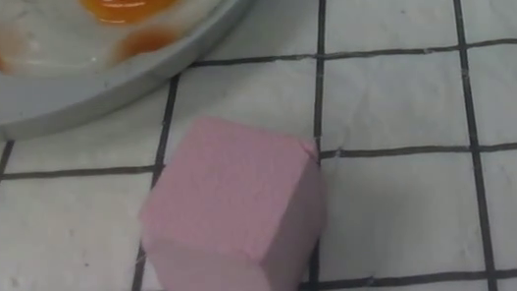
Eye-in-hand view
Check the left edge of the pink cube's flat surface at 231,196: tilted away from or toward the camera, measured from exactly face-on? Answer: Away from the camera.
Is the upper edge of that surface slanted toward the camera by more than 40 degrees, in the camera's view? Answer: No.
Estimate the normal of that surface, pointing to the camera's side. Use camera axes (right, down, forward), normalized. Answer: x=-0.17, y=-0.53, z=-0.83
